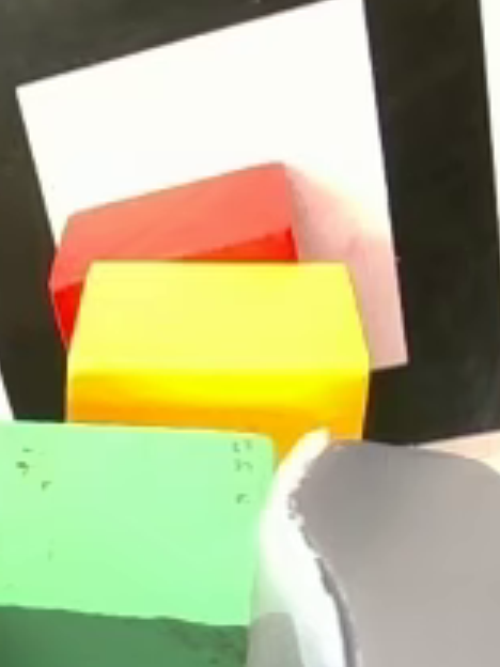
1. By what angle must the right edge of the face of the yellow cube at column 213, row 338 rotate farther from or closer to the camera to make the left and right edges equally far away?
turn it closer to the camera by 2°
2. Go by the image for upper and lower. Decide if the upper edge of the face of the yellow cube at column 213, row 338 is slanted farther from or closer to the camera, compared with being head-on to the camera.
farther
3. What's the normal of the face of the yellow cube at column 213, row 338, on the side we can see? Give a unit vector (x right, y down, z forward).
x=0.03, y=-0.91, z=-0.41
